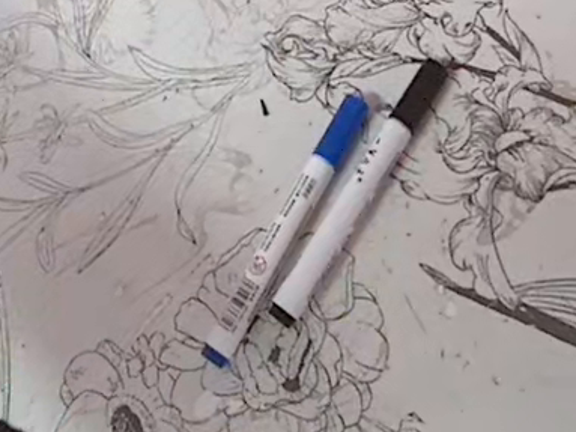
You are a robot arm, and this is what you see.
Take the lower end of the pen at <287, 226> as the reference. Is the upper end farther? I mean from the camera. Yep
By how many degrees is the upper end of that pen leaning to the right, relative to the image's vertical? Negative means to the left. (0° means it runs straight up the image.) 30
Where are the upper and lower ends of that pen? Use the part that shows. <361, 96> and <209, 360>
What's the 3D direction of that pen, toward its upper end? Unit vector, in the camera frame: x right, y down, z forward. x=0.53, y=-0.83, z=0.17
